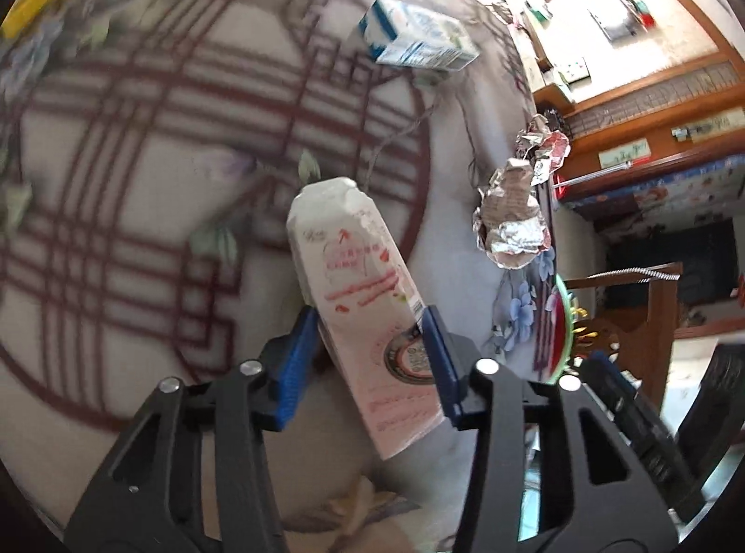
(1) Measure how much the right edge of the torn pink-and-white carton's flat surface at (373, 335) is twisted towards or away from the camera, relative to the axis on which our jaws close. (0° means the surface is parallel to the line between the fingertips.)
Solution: away from the camera by 4 degrees
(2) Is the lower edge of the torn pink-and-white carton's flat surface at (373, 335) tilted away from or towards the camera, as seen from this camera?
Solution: away from the camera
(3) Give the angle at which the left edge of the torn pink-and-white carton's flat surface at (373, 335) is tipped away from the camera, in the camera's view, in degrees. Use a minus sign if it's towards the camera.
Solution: -5
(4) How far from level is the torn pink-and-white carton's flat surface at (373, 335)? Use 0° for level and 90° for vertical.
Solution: 27 degrees
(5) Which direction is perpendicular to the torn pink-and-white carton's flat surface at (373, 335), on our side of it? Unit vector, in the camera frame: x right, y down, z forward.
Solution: [0.09, 0.11, -0.99]
